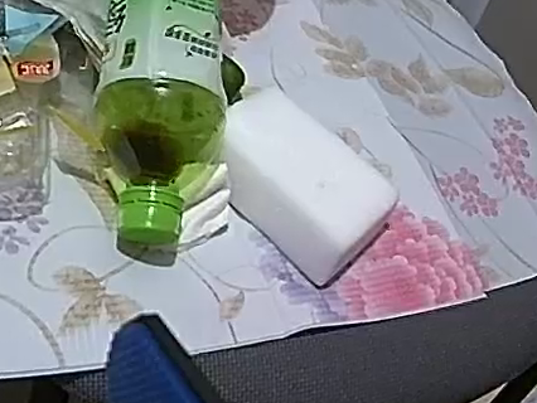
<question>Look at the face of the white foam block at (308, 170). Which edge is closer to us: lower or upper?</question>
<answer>the lower edge</answer>
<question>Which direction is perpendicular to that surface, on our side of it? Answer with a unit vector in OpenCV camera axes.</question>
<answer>[0.37, -0.63, -0.68]</answer>
